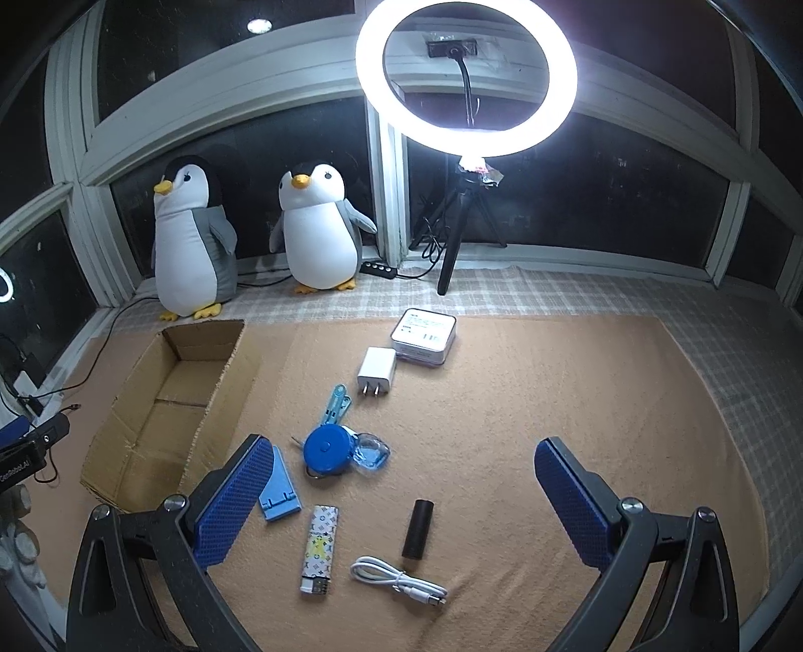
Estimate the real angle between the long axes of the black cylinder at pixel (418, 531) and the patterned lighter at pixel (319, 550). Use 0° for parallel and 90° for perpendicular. 12 degrees
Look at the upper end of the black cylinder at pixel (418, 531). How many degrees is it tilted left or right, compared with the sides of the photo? Right by 14 degrees
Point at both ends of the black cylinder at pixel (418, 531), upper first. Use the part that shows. (425, 499) and (409, 562)
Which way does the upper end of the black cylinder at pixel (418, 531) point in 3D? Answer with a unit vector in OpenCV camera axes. [0.25, -0.68, 0.69]
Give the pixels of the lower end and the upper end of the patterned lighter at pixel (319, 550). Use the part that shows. (313, 596) and (327, 505)
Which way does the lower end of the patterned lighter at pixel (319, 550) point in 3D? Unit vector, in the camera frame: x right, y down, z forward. [-0.06, 0.64, -0.76]
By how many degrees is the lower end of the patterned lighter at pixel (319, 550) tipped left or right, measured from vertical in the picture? Left by 9 degrees
